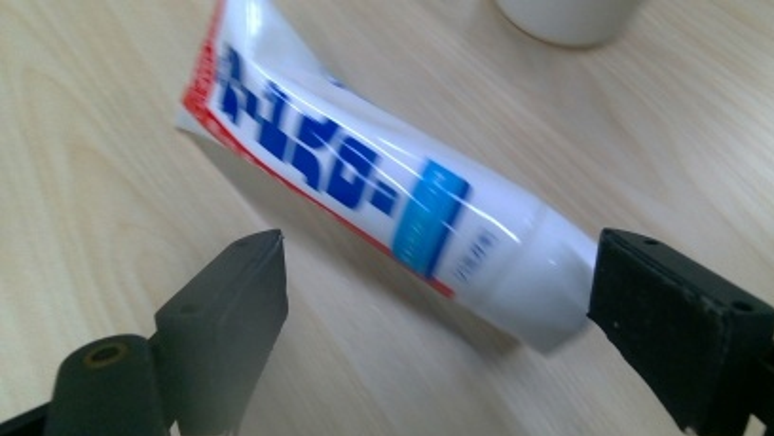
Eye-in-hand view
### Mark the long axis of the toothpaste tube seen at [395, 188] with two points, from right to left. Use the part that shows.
[588, 318] and [187, 49]

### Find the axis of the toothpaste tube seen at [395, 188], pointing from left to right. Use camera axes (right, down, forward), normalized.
(0.81, 0.56, -0.19)

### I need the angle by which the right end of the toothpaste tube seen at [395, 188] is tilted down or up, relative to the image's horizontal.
down by 34°

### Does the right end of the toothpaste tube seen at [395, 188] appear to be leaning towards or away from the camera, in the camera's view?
towards the camera

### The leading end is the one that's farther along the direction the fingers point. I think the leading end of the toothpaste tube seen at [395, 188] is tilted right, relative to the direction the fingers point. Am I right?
no

